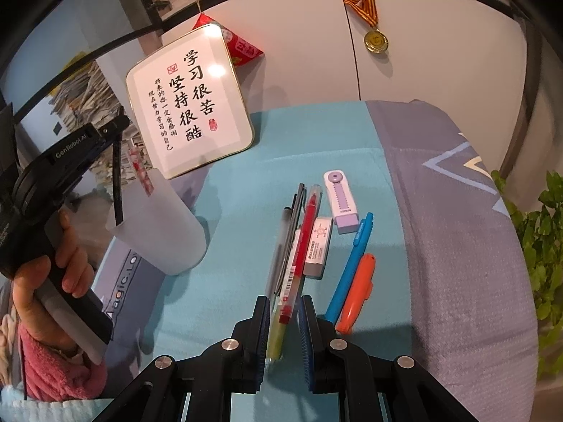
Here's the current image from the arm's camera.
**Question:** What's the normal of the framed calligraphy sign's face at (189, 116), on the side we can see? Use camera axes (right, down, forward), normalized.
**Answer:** x=-0.03, y=0.38, z=-0.92

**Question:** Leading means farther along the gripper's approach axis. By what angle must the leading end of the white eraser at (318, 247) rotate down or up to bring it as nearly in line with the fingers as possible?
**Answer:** turn it down by 47 degrees

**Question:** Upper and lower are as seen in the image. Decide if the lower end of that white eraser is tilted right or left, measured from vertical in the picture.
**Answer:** left

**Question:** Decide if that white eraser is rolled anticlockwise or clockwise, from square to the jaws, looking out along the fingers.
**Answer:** clockwise

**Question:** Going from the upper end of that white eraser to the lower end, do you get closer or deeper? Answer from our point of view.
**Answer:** closer

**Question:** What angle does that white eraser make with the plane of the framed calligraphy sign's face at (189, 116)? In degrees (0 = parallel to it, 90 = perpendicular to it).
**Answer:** 57 degrees

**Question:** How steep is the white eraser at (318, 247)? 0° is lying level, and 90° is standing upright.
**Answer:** 0 degrees

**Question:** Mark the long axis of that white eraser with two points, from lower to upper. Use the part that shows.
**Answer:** (311, 278) and (325, 216)

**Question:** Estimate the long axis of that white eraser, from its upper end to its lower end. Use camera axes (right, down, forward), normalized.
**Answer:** x=-0.27, y=0.77, z=-0.58

